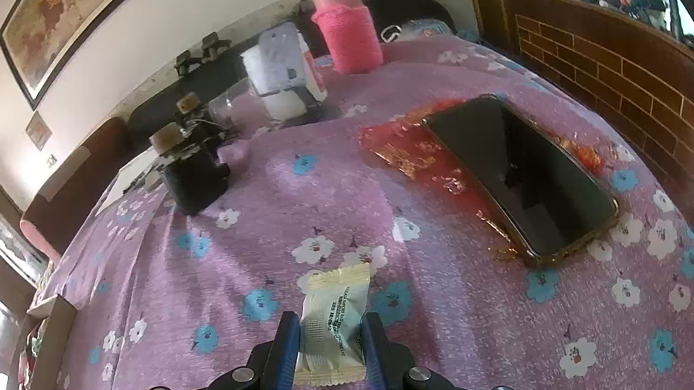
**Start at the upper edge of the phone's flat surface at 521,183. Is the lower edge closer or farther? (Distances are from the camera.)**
Closer.

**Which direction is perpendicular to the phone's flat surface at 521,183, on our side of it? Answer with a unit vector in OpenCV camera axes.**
(-0.38, -0.66, -0.65)

